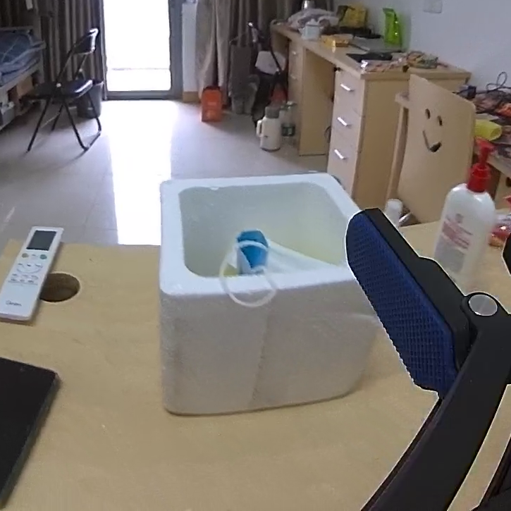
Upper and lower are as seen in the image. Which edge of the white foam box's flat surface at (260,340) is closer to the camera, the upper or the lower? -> upper
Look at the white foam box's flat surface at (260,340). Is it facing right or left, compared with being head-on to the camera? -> right
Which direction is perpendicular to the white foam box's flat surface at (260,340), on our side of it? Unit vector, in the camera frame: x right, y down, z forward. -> (0.19, 0.60, -0.78)
